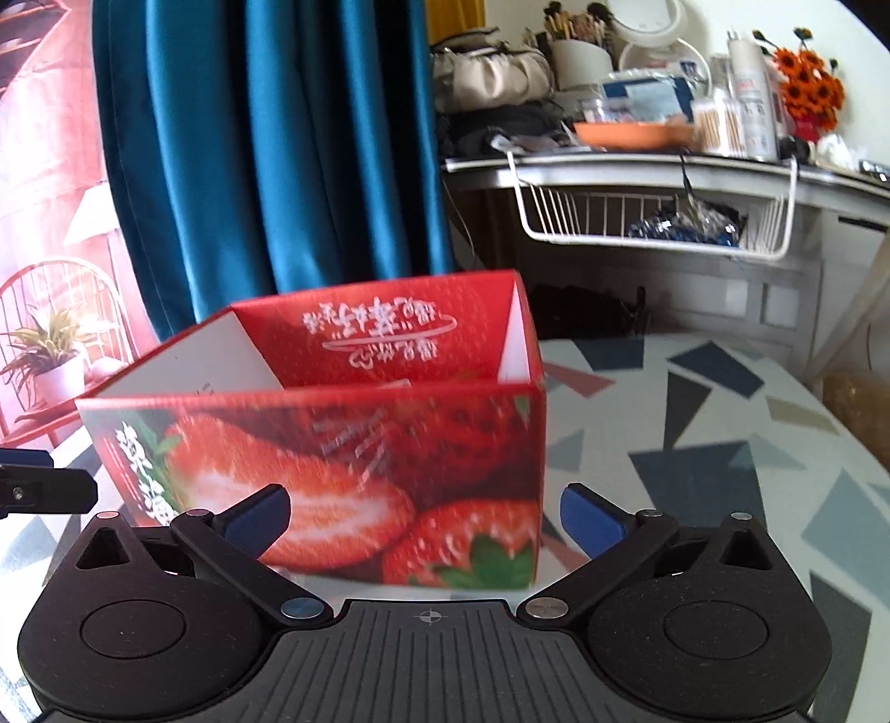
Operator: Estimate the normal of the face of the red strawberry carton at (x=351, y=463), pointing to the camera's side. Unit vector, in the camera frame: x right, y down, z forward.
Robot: [-0.13, 0.38, -0.91]
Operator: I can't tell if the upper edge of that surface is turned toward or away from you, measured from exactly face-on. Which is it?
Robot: Toward me
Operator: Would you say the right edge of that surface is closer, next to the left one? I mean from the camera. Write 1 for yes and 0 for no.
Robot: 1
